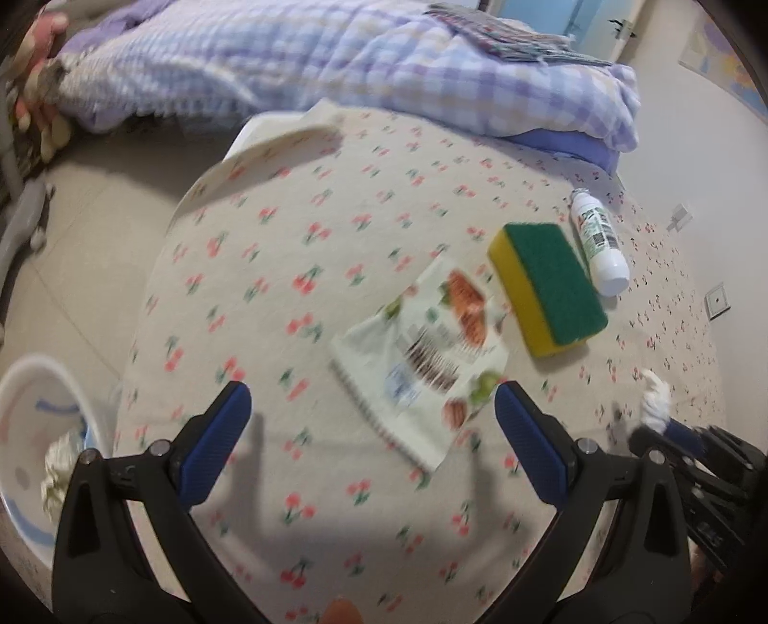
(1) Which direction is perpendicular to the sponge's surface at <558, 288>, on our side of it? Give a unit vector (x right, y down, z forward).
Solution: (0.17, -0.40, -0.90)
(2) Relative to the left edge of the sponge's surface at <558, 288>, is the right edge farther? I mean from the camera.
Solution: Yes
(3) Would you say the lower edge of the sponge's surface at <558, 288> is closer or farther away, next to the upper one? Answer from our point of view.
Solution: Closer
